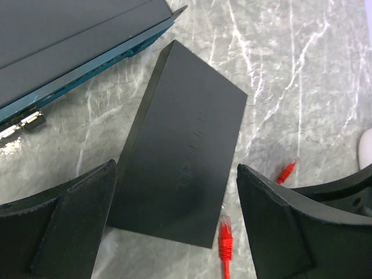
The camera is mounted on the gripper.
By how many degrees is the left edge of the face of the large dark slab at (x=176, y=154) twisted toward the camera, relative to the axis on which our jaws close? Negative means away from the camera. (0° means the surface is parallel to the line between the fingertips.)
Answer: 34
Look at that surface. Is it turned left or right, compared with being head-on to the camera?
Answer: Right
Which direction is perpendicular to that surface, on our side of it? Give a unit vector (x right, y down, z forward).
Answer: (0.56, -0.11, -0.82)
